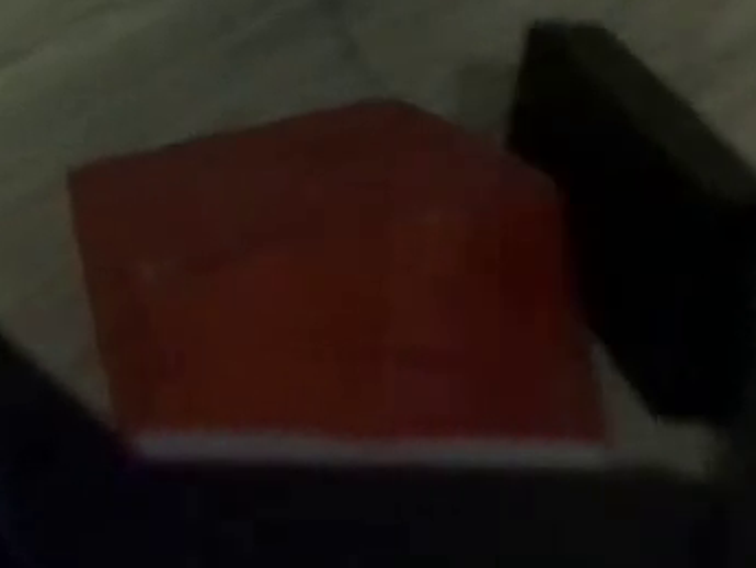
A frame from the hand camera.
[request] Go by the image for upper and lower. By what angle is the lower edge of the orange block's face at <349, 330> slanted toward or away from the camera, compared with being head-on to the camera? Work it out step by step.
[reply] Normal (right, down, forward): [0.25, -0.12, -0.96]
Result: toward by 5°
